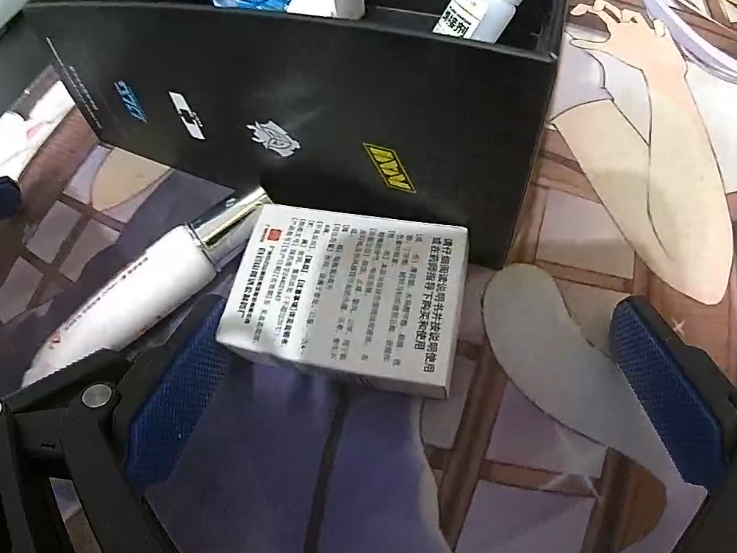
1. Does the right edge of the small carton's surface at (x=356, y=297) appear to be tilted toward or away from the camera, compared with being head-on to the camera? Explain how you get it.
Normal (right, down, forward): [-0.14, -0.41, -0.90]
Result: toward
